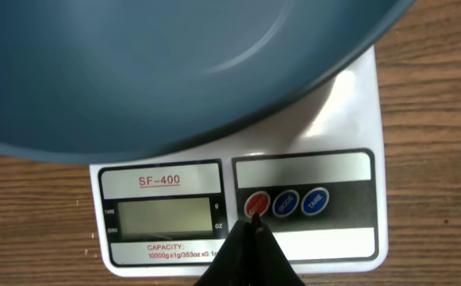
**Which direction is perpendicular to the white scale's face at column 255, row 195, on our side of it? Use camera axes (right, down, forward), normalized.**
(-0.19, 0.05, -0.98)

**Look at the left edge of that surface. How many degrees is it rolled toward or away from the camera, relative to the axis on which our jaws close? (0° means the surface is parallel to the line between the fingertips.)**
6 degrees away.

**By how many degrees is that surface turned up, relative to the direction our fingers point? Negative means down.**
23

